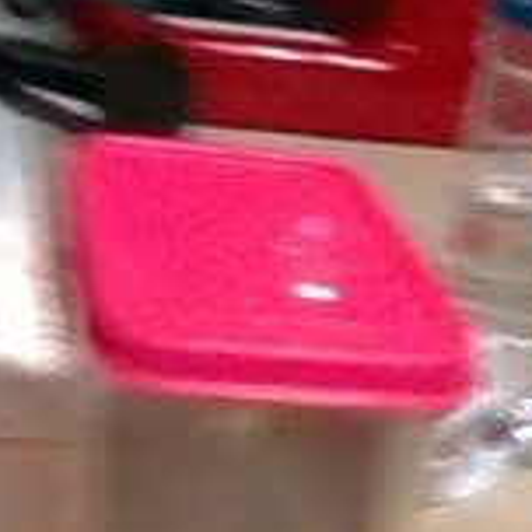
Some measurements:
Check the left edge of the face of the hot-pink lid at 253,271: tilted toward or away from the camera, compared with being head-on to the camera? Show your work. Normal (right, down, forward): x=0.17, y=-0.89, z=-0.43
Result: toward the camera
